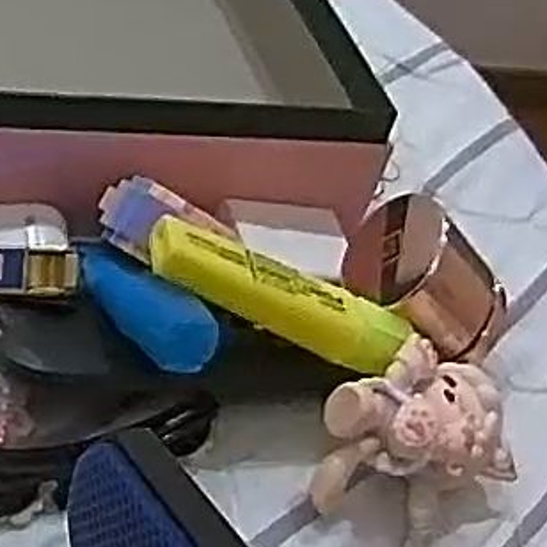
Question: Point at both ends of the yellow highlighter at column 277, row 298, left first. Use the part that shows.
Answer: column 150, row 238 and column 402, row 359

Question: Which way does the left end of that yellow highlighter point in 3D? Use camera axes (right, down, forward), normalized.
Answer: (-0.81, -0.38, -0.45)

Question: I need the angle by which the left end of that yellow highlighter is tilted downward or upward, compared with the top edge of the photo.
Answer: Up by 26°

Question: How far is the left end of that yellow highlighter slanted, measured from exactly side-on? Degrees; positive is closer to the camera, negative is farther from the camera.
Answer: 28

